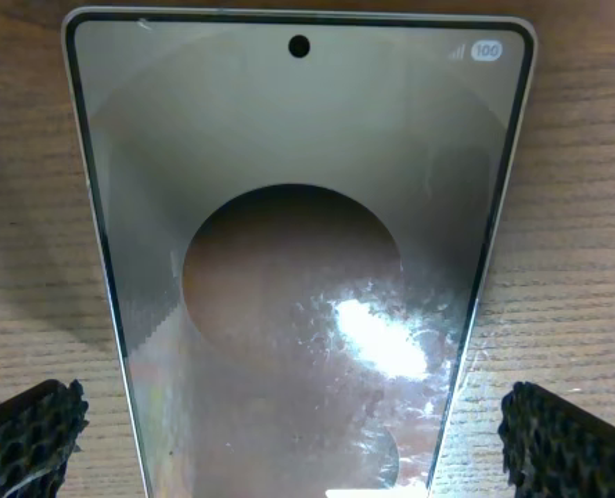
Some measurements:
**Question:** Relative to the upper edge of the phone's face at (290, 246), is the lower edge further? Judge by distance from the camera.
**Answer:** Yep

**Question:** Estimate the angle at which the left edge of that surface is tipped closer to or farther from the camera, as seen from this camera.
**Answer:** 0°

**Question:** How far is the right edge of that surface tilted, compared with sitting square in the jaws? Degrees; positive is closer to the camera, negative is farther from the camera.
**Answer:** -1

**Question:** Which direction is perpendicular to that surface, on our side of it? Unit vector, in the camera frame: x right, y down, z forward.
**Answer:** (0.04, 0.42, -0.91)

